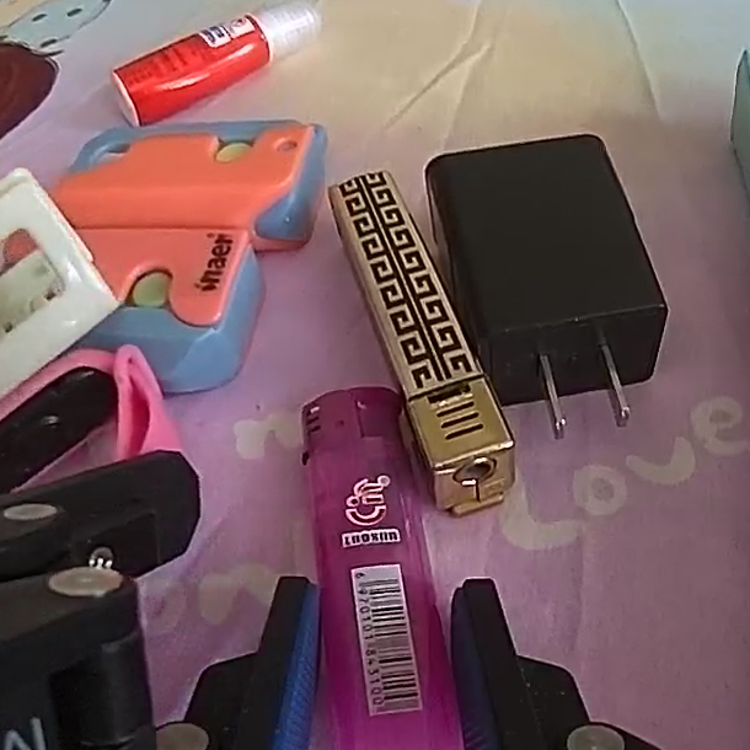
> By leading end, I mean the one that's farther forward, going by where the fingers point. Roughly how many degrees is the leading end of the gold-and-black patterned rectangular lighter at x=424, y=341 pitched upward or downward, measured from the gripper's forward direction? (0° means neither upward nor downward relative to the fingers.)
41 deg up.
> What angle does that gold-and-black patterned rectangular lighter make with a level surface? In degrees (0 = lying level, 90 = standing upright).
2 deg.
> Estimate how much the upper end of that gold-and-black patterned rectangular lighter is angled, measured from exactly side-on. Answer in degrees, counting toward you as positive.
-39
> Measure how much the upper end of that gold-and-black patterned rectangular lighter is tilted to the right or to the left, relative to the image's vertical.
21 deg left.
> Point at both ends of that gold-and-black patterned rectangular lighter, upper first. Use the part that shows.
x=360, y=175 and x=486, y=508
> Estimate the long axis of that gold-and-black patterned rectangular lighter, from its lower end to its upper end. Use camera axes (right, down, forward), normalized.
[-0.25, -0.78, 0.58]
